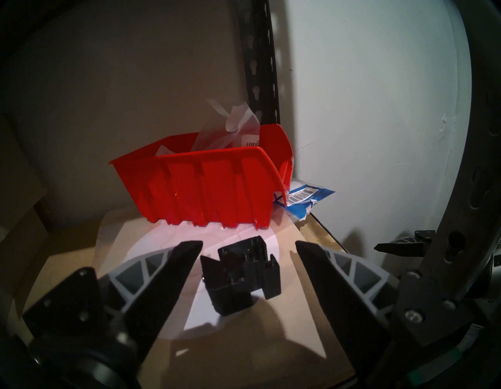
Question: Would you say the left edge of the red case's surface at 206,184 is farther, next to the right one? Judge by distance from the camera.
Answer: yes

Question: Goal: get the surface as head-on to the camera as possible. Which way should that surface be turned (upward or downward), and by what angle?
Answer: turn it 38 degrees up

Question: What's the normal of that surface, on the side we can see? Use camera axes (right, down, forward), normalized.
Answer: [-0.20, 0.61, -0.77]

